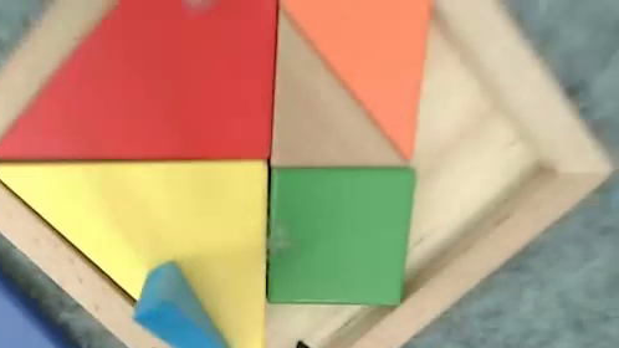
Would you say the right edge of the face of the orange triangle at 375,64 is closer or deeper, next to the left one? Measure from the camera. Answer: Deeper.
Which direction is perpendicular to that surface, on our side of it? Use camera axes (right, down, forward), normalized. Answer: x=0.15, y=0.14, z=-0.98
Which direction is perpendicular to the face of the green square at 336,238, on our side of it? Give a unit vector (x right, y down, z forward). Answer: x=0.14, y=0.14, z=-0.98
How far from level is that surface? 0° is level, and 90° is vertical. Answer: 3 degrees.
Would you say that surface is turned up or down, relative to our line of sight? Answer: Down.
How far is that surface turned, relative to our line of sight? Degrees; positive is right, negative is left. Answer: 11
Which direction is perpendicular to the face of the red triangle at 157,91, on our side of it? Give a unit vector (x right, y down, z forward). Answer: x=0.14, y=0.13, z=-0.98
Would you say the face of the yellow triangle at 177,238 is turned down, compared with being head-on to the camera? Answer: Yes.
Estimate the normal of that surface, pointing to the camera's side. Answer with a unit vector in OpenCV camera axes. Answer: x=0.15, y=0.13, z=-0.98
